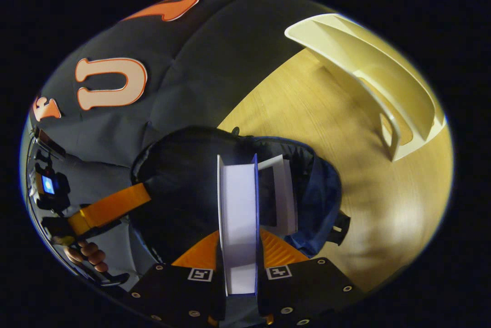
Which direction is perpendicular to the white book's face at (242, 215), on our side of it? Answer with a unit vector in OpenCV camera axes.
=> x=0.04, y=-0.24, z=-0.97
